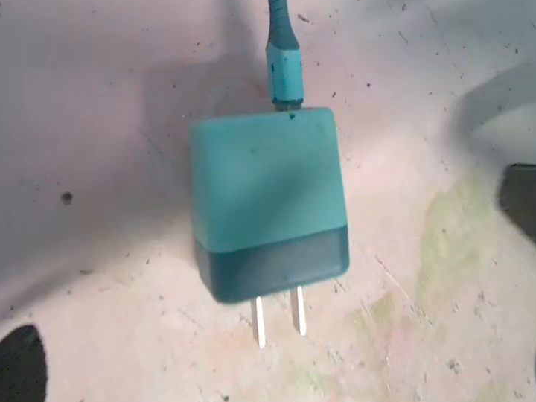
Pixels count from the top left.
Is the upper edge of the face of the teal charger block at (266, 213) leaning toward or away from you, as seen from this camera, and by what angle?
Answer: Toward me by 9°.
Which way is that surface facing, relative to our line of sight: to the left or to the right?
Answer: To the right.
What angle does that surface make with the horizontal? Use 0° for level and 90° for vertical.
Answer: 6°.
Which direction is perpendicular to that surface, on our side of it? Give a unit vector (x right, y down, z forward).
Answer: [0.26, 0.14, -0.96]
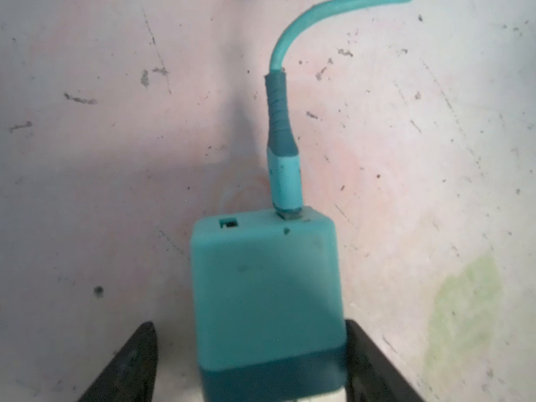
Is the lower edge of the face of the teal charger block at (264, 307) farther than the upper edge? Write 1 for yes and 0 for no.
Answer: 1
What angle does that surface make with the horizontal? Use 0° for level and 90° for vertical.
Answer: 2°.
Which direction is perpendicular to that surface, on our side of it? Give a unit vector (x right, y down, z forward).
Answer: [0.18, 0.11, -0.98]
